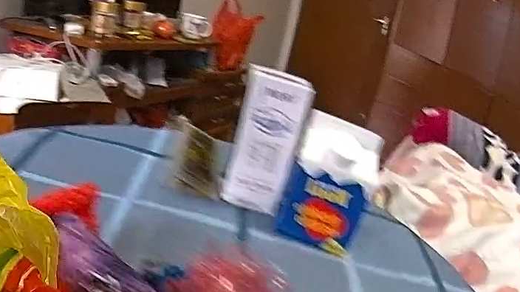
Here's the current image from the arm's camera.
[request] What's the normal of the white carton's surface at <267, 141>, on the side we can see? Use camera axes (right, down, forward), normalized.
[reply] [-0.04, 0.33, -0.94]
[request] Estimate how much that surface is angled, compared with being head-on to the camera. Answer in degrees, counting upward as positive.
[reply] -19
